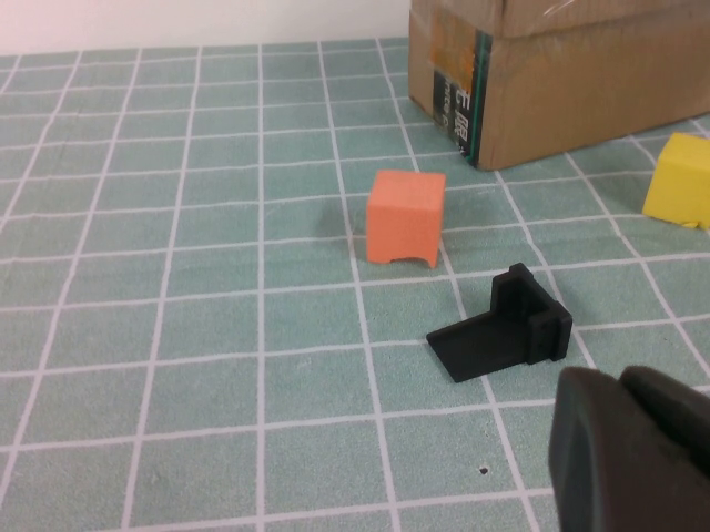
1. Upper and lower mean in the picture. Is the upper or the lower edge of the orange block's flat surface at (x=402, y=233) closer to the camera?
upper
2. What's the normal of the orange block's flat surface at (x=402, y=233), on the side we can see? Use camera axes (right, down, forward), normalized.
(-0.14, 0.62, -0.77)
